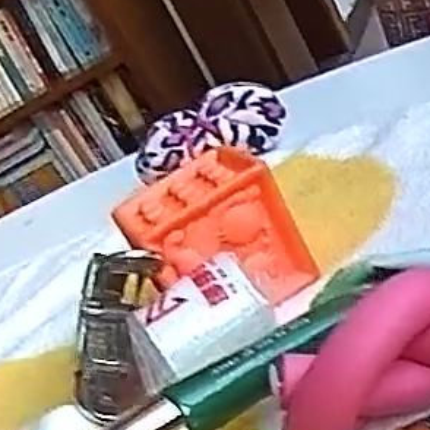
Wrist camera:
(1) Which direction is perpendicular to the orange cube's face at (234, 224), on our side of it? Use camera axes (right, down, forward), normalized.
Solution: [0.30, 0.19, -0.94]
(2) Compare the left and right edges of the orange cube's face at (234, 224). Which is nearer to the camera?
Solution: left
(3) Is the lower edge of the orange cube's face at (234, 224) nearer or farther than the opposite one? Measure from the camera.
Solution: farther
